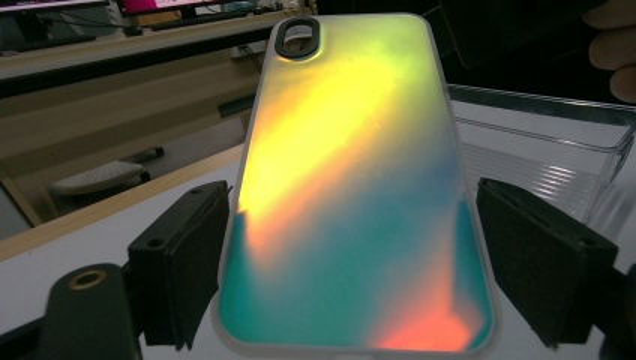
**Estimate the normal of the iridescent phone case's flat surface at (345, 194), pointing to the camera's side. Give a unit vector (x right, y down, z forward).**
(-0.06, -0.52, -0.85)

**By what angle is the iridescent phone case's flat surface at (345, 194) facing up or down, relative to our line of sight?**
Up by 29°

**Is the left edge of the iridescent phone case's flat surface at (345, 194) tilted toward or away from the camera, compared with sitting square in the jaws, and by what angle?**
Away from the camera by 3°

